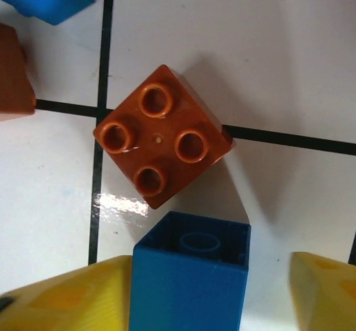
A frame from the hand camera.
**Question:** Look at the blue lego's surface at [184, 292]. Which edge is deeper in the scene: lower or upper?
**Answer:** lower

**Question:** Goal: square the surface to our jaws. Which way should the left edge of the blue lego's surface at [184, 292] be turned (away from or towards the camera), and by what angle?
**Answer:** turn it towards the camera by 10 degrees

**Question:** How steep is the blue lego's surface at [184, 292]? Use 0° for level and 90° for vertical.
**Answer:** 1 degree

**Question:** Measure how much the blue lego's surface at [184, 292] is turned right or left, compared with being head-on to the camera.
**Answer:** left by 17 degrees

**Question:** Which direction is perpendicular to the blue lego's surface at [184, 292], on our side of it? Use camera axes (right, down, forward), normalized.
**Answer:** (-0.29, 0.14, -0.95)

